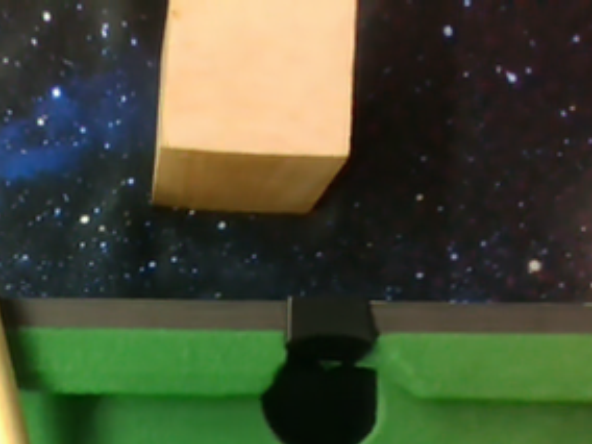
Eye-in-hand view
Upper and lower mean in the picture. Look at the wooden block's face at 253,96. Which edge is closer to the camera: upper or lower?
Lower

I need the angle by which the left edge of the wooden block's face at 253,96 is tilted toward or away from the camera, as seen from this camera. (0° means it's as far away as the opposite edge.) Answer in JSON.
{"direction": "toward", "degrees": 7}

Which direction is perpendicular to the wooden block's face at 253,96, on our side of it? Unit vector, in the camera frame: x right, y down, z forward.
(0.16, -0.25, -0.95)

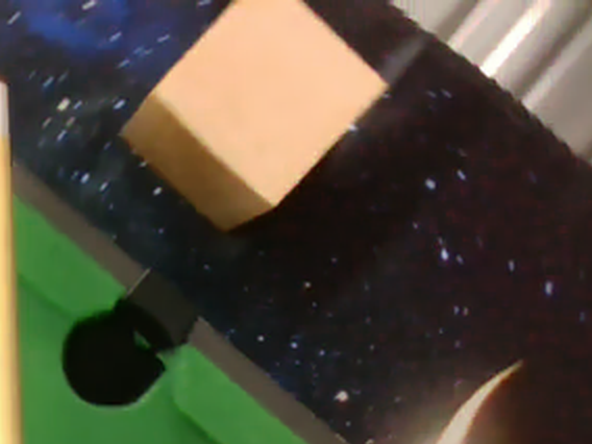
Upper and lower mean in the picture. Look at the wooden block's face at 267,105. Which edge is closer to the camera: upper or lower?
Lower

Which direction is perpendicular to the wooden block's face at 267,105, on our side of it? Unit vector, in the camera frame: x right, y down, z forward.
(0.32, -0.15, -0.94)

